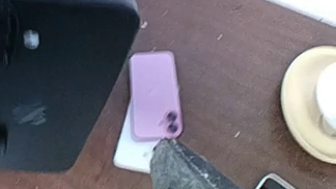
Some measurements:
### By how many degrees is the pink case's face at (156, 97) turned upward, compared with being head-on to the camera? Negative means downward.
29

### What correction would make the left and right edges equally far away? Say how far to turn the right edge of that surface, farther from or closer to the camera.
Turn it 5° closer to the camera

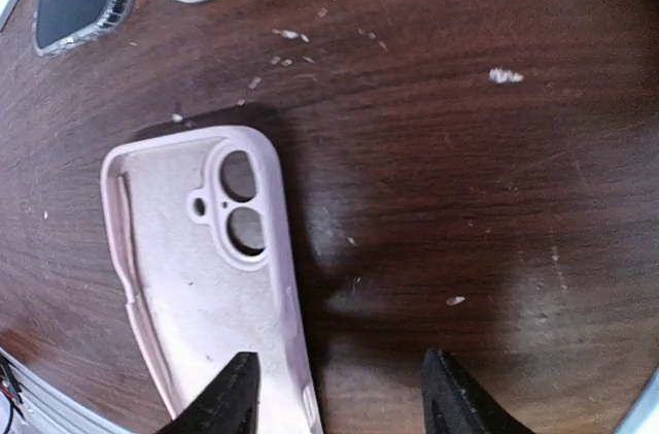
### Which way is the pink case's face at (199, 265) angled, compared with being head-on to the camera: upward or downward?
Down

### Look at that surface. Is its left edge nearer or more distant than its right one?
More distant

